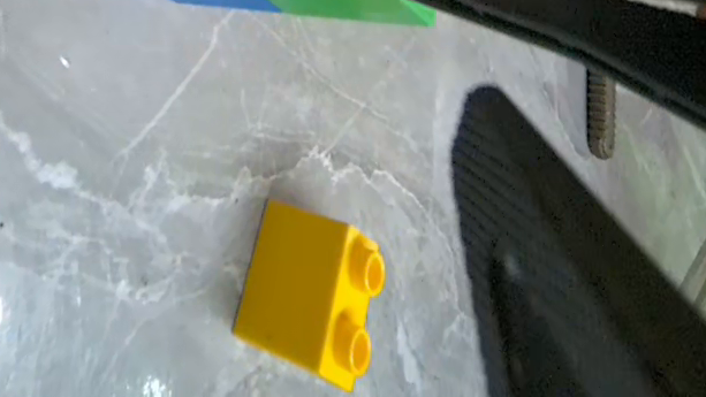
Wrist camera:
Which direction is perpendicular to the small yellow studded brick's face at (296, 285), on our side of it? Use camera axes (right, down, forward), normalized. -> (-0.48, -0.29, -0.83)
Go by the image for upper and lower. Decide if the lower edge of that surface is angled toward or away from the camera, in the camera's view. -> toward
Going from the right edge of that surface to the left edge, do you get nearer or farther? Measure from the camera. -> farther
